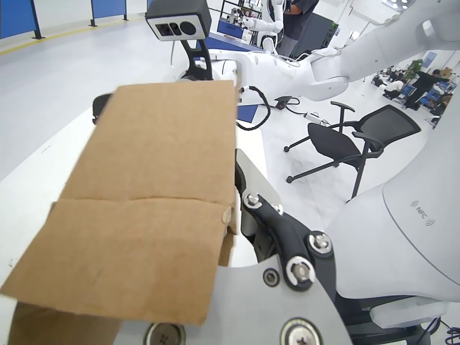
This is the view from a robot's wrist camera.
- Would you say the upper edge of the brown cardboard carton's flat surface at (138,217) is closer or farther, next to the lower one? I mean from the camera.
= Farther.
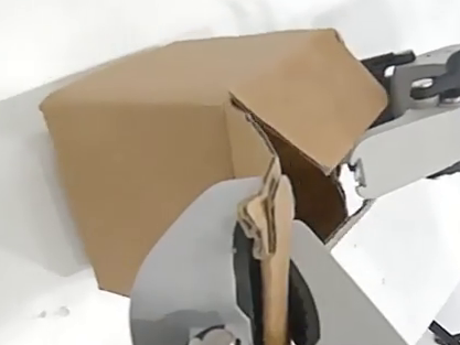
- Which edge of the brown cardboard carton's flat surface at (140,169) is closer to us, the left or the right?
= Right.
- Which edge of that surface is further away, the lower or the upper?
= Lower.
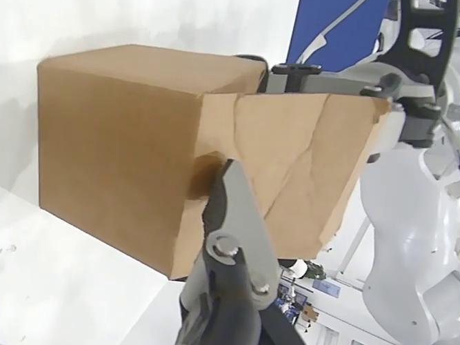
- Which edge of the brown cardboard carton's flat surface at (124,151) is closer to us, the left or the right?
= Right.
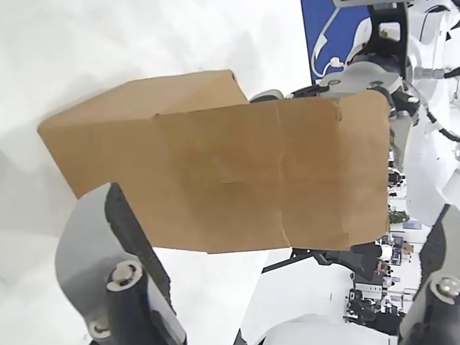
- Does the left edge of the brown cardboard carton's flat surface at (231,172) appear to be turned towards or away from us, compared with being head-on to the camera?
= Away.
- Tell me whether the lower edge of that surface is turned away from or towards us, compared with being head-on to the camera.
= Away.
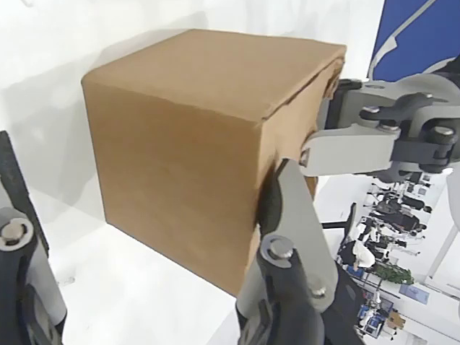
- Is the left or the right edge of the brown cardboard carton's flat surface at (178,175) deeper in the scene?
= Left.
